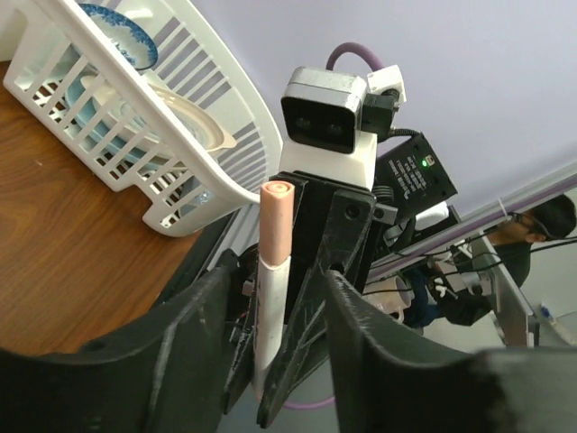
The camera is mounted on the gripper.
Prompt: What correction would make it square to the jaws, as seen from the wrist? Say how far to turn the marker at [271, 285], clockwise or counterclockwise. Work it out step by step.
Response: Ends: upper [279, 181]; lower [262, 400]
Axis, lower to upper (right, down, forward): (0.08, -0.85, -0.51)
Fingers: (0.00, -0.74, 0.67)
Result: turn it 5 deg CCW

